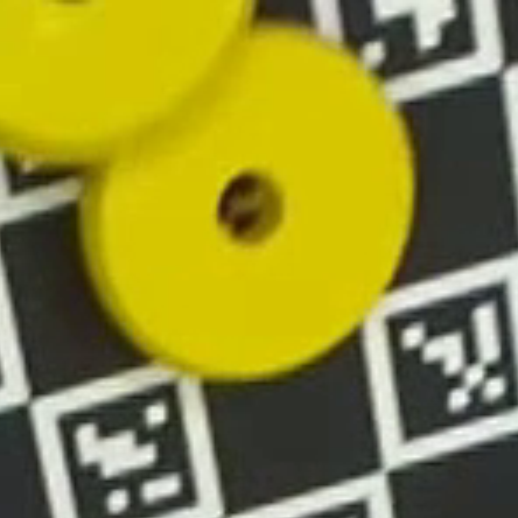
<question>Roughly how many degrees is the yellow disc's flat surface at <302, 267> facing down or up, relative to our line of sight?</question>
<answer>6 degrees down</answer>
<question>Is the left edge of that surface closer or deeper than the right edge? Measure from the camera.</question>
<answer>closer</answer>
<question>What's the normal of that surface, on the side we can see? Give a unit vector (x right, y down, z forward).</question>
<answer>(0.30, 0.10, -0.95)</answer>
